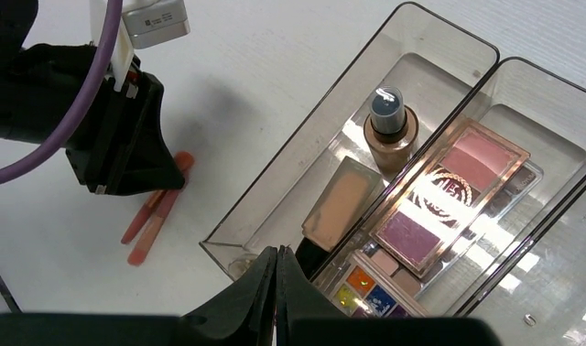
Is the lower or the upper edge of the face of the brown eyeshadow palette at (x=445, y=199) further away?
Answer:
Upper.
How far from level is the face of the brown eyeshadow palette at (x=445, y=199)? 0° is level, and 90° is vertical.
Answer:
3 degrees.
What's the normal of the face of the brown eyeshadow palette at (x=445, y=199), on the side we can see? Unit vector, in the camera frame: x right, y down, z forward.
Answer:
(-0.36, -0.21, -0.91)
